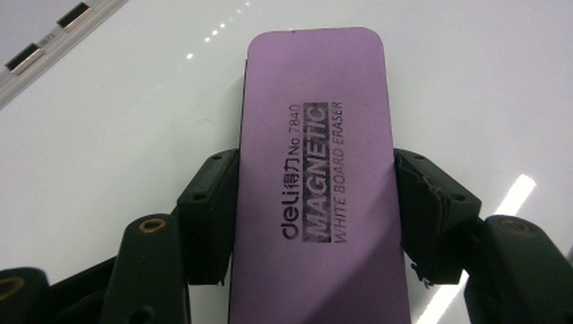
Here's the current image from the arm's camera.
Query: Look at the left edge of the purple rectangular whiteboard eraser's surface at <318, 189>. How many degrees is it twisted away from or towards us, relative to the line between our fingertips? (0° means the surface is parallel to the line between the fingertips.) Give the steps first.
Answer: Normal (right, down, forward): (-0.07, -0.30, -0.95)
Line between the fingertips: (1.00, 0.00, 0.00)
Result: away from us by 4°
